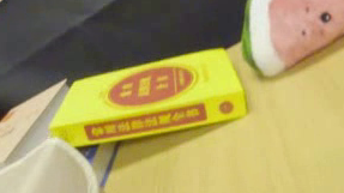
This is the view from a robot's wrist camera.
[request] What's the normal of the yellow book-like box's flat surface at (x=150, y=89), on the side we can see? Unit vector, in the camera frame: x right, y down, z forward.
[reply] x=-0.23, y=-0.85, z=-0.48
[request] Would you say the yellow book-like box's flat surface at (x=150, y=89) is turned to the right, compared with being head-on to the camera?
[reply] no
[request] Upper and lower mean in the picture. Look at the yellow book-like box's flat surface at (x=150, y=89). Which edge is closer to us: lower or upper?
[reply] lower
